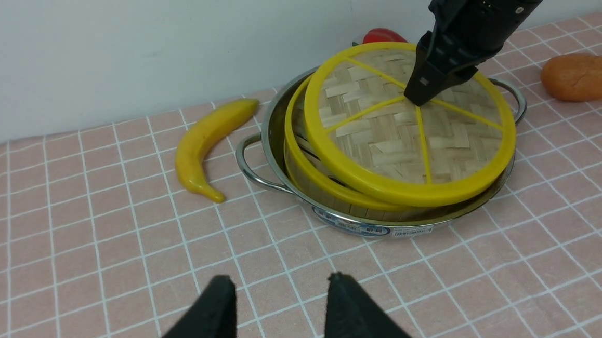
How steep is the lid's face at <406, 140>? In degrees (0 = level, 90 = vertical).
11 degrees
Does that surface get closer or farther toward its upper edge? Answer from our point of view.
Farther
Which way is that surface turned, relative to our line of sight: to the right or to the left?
Right
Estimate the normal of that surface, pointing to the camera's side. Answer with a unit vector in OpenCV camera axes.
x=0.10, y=-0.54, z=-0.84
